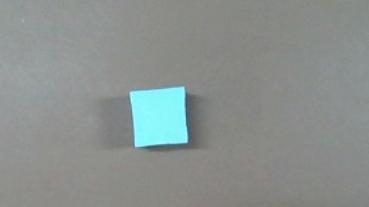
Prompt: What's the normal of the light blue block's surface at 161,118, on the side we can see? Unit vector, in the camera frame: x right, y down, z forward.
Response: [0.09, -0.06, -0.99]

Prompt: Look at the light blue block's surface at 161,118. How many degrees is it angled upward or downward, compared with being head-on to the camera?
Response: 2 degrees up

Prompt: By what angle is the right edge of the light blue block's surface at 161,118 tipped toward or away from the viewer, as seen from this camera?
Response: 3 degrees away

